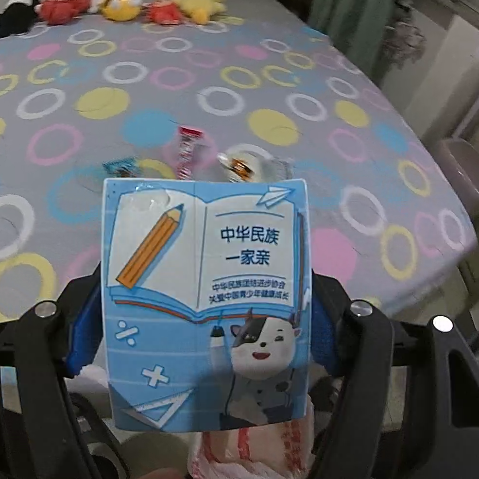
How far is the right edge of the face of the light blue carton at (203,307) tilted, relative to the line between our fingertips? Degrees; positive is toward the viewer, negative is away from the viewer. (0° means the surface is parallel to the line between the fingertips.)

-3

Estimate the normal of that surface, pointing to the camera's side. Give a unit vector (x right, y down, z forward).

[0.18, -0.07, -0.98]

